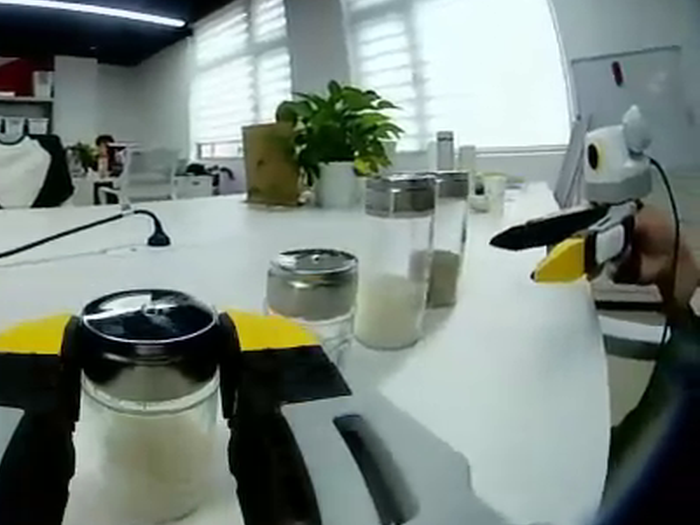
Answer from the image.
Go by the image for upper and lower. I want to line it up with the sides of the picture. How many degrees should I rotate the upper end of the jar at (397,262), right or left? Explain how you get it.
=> Ends: upper (400,174); lower (385,348)
Result: Turn it left by 5 degrees.
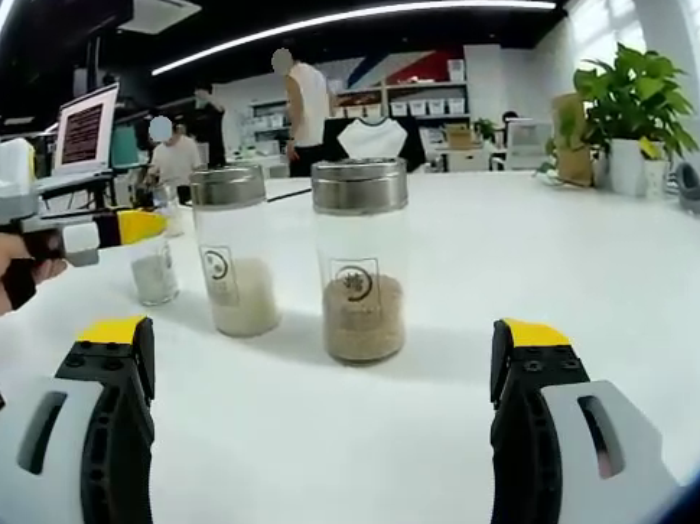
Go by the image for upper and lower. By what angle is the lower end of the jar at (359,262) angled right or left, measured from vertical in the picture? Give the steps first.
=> Ends: lower (363,363); upper (353,160)
Result: Right by 3 degrees.
